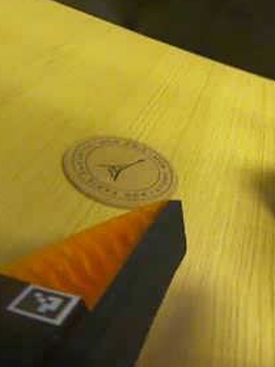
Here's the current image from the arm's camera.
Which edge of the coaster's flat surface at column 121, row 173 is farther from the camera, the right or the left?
the right edge
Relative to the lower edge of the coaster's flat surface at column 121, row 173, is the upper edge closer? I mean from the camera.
no
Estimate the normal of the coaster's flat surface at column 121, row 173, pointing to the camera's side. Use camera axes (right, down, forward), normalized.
x=0.19, y=-0.69, z=-0.70
